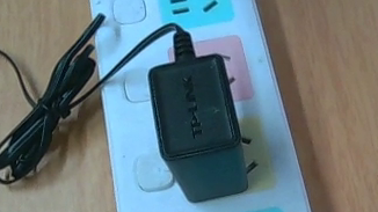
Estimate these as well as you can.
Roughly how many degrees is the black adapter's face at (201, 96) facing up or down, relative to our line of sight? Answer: up by 27°
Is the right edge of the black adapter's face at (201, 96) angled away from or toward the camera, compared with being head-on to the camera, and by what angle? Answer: toward by 7°
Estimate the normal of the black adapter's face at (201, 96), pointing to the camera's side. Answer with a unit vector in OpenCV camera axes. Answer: (-0.13, -0.44, -0.89)
